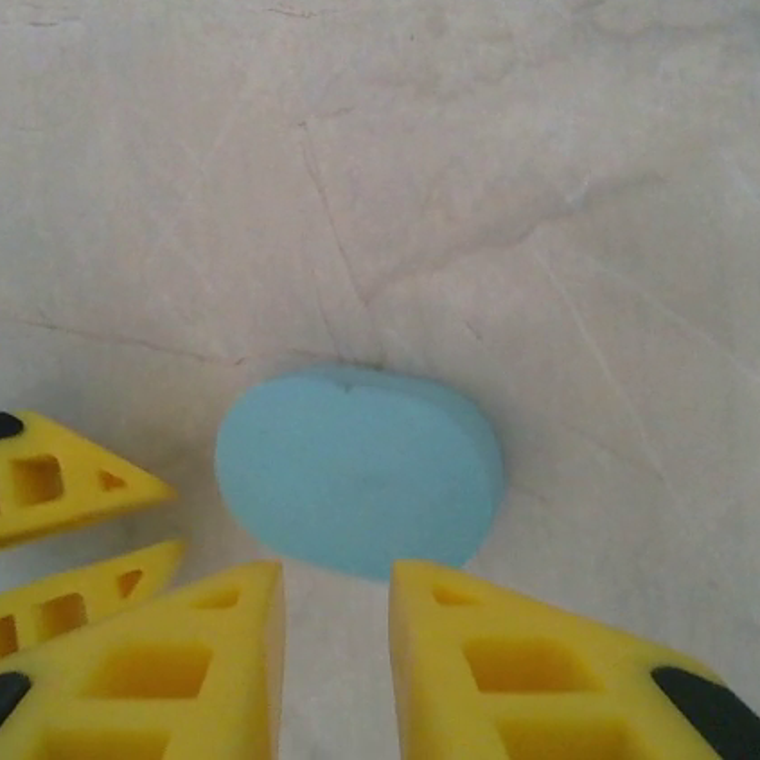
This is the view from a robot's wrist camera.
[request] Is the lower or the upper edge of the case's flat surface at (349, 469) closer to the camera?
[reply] upper
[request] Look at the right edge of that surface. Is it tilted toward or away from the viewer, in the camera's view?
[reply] toward
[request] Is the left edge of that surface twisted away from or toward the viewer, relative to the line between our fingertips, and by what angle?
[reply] 23° away
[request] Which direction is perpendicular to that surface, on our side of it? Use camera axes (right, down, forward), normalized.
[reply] (-0.33, 0.17, -0.93)
